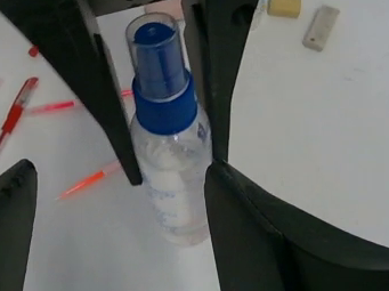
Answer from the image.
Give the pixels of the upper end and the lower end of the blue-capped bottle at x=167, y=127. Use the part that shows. x=151, y=13 and x=183, y=246
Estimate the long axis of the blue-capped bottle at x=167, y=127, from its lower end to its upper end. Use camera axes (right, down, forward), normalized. (-0.05, -0.67, -0.74)
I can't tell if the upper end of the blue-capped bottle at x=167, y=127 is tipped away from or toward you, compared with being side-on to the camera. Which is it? Toward.
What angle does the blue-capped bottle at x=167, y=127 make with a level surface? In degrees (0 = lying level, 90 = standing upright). 69°.
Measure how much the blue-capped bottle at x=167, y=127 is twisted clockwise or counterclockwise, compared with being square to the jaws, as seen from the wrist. 9° CCW.
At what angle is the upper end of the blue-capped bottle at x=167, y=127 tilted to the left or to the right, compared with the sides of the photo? 8° left.
